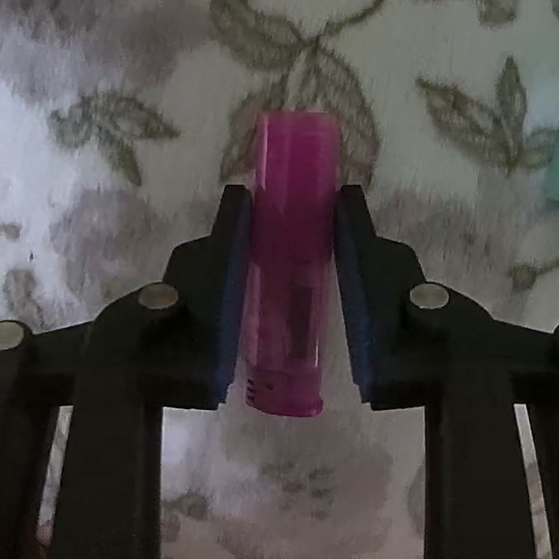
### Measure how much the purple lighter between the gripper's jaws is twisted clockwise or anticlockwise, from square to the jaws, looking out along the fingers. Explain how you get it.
Ends: upper (298, 110); lower (282, 416)
Axis, lower to upper (right, down, forward): (0.05, -0.98, -0.21)
Fingers: (0.01, -0.63, 0.78)
Result: clockwise by 3°

